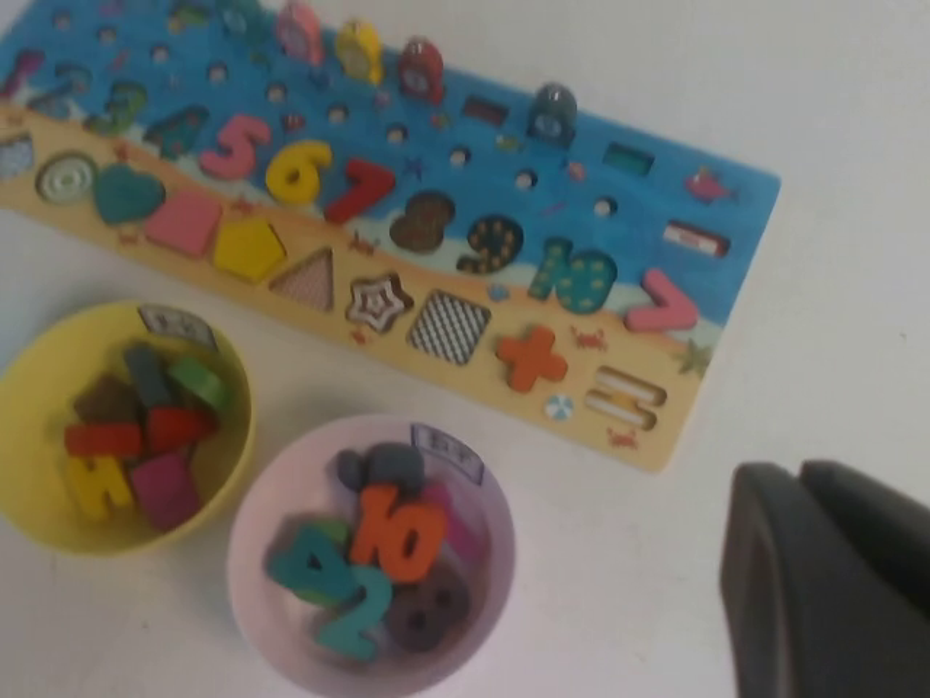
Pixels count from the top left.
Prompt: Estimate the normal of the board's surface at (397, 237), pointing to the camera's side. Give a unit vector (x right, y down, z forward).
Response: [-0.05, -0.41, -0.91]

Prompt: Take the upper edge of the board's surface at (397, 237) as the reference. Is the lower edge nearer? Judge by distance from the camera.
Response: yes

